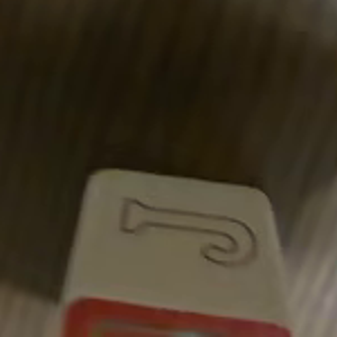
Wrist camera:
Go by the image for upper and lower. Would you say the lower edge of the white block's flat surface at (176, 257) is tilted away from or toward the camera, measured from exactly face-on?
Toward.
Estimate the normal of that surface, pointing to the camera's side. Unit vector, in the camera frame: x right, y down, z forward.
x=0.08, y=-0.84, z=-0.54
